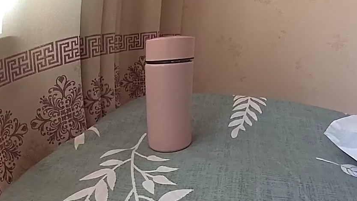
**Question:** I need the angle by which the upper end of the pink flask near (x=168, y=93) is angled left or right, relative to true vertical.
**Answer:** 1° right

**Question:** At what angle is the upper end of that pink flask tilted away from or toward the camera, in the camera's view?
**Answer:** 13° toward the camera

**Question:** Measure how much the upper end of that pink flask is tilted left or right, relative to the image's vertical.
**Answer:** 1° right

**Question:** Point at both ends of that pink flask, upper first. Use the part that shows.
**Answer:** (x=171, y=36) and (x=169, y=151)

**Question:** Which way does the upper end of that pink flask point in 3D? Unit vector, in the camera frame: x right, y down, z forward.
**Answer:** (-0.01, -0.97, -0.24)

